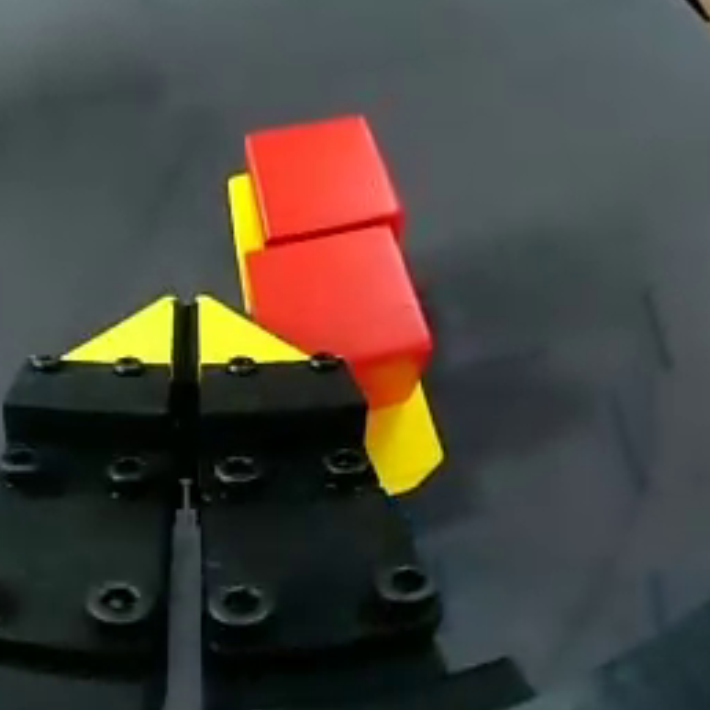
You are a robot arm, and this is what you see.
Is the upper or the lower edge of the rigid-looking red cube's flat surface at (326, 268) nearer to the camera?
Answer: The lower edge
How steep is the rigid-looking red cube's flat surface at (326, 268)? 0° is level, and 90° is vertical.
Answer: 12°
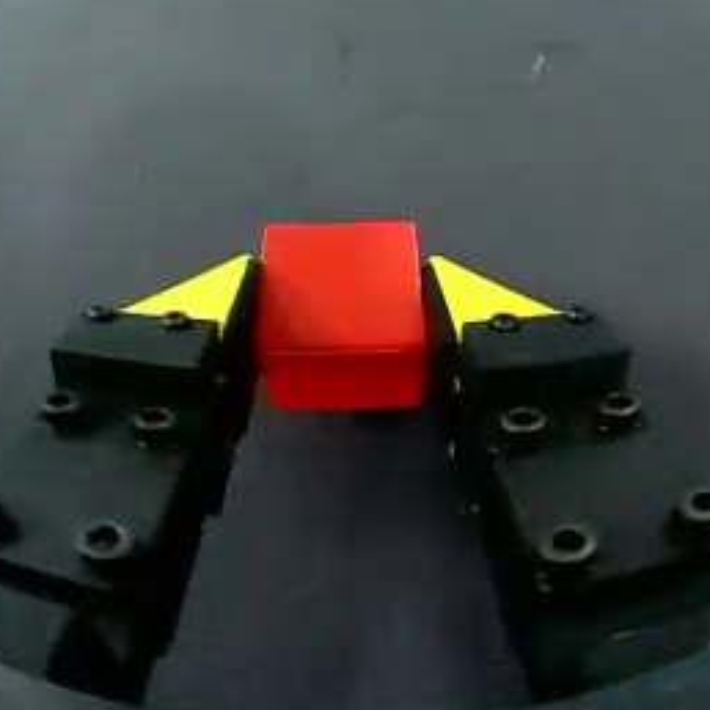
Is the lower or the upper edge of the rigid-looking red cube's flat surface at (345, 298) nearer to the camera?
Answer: The lower edge
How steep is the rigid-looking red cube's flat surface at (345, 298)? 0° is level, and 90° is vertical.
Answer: 3°
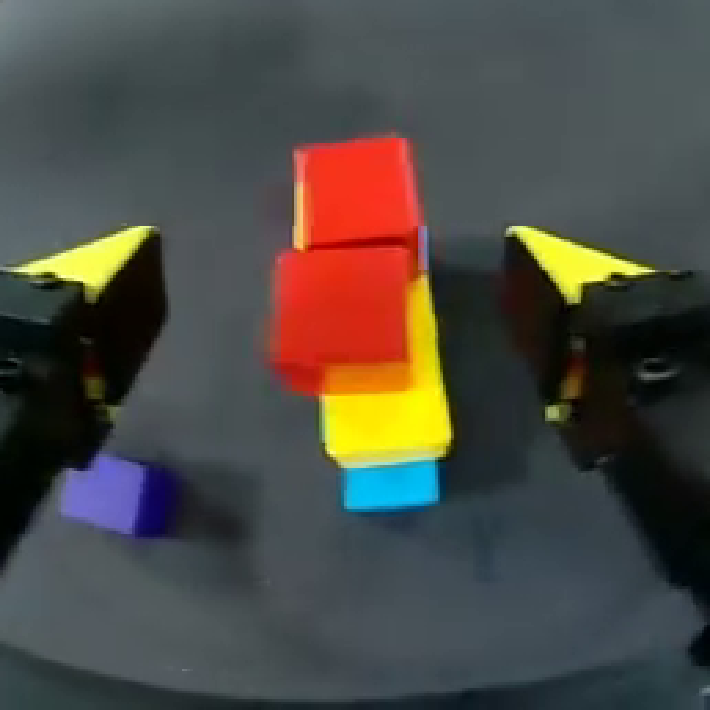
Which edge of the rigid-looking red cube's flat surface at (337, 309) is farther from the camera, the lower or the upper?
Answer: The upper edge
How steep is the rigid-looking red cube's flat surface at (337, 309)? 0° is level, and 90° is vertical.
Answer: 2°
